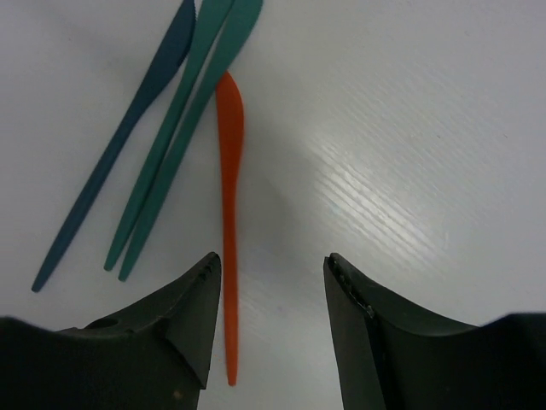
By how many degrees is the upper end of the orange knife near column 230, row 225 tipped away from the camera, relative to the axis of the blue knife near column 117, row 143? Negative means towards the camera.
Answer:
1
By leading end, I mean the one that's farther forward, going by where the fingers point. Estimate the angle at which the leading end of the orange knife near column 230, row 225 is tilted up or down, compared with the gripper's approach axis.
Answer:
53° up
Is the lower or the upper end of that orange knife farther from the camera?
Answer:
lower
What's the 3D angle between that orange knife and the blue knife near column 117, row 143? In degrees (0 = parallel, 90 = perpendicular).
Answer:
33°
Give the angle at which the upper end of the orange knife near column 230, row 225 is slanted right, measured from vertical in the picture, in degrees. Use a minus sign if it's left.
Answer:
-1
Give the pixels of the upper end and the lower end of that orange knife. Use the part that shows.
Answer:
column 229, row 72 and column 232, row 385
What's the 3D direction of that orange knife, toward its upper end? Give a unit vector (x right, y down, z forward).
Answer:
(0.02, -0.98, -0.19)
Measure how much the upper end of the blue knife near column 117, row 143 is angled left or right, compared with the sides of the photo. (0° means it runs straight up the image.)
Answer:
30° right
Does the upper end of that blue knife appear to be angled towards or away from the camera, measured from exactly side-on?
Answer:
towards
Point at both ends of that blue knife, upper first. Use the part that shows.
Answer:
column 198, row 5 and column 33, row 291
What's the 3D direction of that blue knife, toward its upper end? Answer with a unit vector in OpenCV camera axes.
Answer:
(0.56, -0.81, -0.16)
